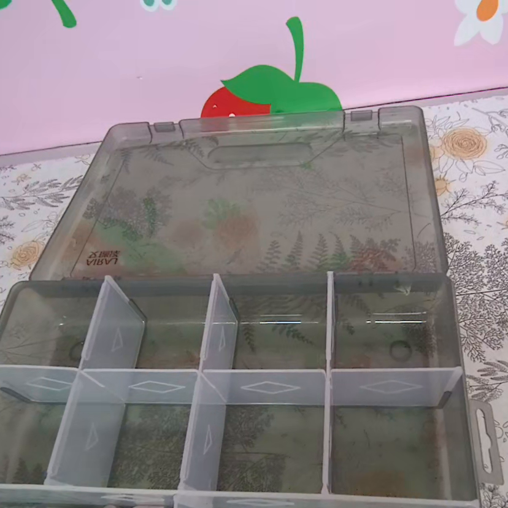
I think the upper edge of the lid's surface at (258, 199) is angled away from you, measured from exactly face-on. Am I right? Yes.
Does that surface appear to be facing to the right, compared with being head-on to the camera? No.
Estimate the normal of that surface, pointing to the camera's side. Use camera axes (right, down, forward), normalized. [-0.20, -0.63, -0.75]
